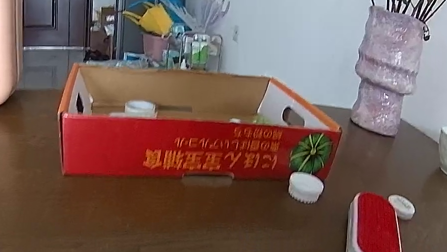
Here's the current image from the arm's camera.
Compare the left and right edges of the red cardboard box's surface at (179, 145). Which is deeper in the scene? the right edge
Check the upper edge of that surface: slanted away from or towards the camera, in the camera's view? towards the camera
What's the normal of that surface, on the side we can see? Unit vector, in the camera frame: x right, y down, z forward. (0.28, 0.43, -0.86)
